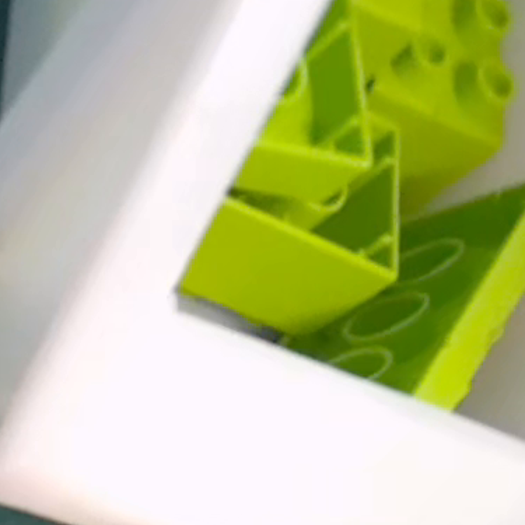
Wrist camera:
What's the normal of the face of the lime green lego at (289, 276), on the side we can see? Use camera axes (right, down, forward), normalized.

x=0.05, y=0.81, z=-0.59

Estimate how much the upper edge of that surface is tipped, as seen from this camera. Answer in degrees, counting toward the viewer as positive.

55

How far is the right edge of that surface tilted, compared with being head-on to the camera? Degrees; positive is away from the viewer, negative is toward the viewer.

6

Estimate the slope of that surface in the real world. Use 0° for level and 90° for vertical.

89°

